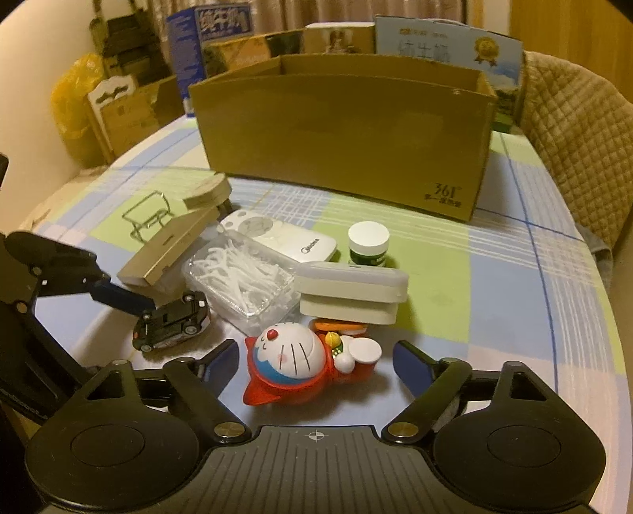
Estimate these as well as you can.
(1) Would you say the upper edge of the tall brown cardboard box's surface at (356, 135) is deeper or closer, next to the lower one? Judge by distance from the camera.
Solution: Closer
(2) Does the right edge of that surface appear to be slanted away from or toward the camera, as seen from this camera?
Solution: Toward
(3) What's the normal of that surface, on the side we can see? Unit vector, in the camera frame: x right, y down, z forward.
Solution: (-0.43, 0.67, -0.61)
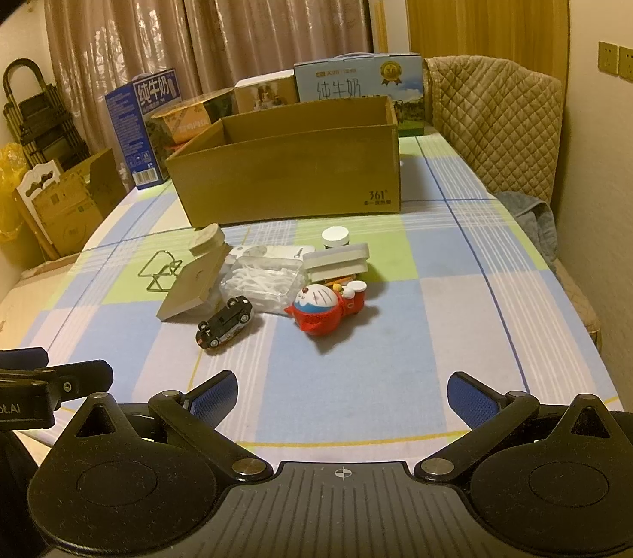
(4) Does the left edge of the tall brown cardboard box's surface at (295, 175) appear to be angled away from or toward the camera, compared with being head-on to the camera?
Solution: Away
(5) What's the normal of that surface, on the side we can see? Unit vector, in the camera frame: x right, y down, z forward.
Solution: (-0.14, 0.69, -0.71)
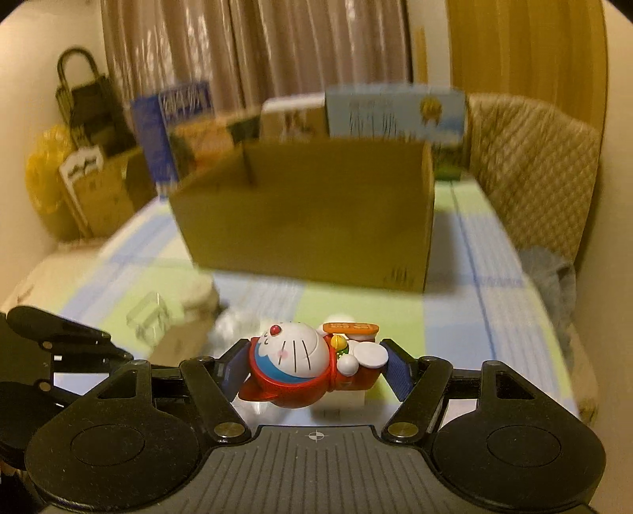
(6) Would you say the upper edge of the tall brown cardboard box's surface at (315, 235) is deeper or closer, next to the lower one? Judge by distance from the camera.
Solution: Closer
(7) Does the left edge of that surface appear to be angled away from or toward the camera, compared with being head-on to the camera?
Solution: Away
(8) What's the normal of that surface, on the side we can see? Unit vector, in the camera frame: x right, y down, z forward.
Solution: (-0.29, 0.61, -0.74)
